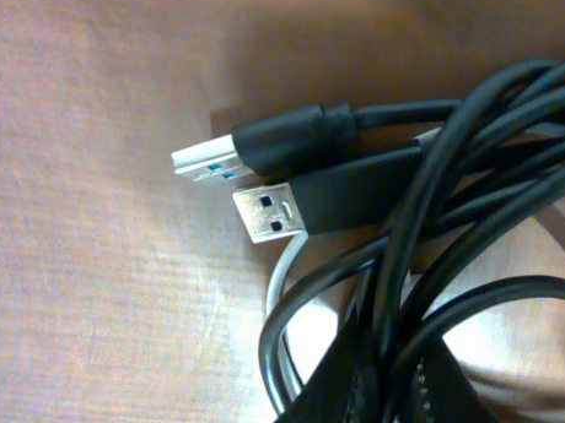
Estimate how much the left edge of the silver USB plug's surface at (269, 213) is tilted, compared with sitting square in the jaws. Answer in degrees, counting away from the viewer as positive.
-2
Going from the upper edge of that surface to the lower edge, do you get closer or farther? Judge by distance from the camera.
Farther.
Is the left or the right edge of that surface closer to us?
The right edge.
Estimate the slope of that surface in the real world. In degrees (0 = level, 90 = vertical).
1°.
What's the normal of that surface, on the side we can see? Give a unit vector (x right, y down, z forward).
x=-0.21, y=0.38, z=-0.90
